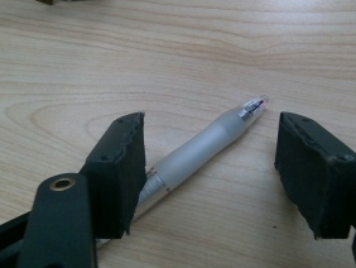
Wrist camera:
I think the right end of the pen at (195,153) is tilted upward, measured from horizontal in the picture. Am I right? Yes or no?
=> yes
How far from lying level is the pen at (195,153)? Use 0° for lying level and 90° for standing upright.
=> 1 degree
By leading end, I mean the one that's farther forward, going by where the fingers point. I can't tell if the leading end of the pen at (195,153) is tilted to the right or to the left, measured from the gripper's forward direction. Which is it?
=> right
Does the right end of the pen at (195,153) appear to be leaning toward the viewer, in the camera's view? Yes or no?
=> no
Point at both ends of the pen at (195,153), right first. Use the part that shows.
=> (263,98) and (125,211)
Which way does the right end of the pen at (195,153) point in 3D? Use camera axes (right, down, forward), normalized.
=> x=0.78, y=-0.61, z=0.16
